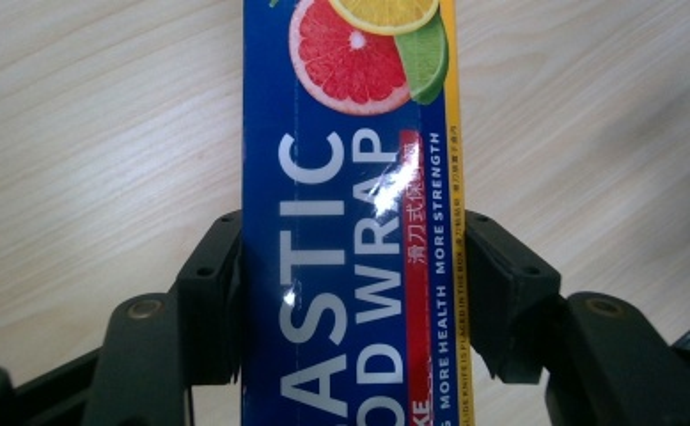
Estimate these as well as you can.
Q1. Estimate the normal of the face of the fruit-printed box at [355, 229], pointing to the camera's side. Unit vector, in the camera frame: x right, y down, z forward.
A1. x=0.09, y=-0.11, z=-0.99

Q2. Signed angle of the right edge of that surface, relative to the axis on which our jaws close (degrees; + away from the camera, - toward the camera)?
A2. 1

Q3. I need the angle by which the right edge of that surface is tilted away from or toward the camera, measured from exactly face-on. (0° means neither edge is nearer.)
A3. 7 degrees away from the camera

